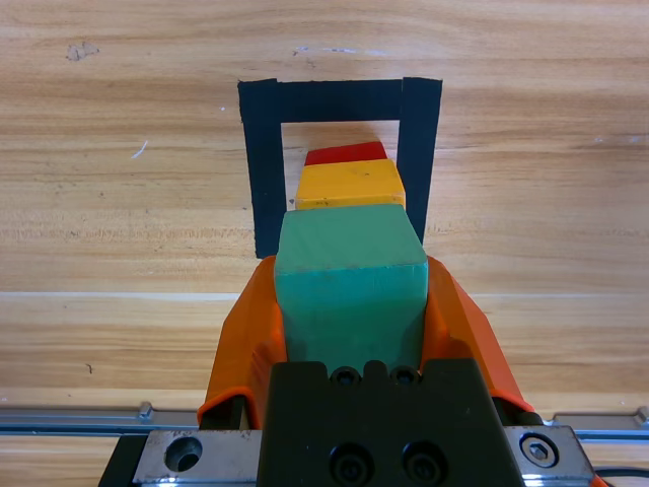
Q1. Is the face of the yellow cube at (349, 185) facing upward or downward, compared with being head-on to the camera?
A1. up

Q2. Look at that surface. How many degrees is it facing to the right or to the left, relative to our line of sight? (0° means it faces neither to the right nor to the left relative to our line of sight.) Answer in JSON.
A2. {"direction": "left", "degrees": 4}

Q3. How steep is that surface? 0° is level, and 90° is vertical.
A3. 89°

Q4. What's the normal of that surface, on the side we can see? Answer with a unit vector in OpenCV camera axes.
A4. [-0.05, -0.87, -0.49]

